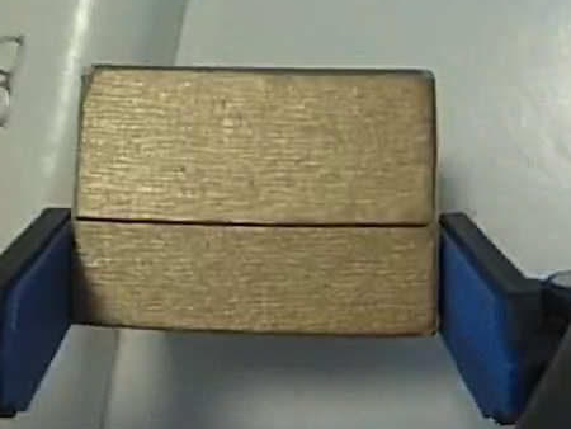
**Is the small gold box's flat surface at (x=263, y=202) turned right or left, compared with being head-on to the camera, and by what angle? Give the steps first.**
Normal (right, down, forward): x=-0.07, y=-0.13, z=-0.99
Result: left by 5°

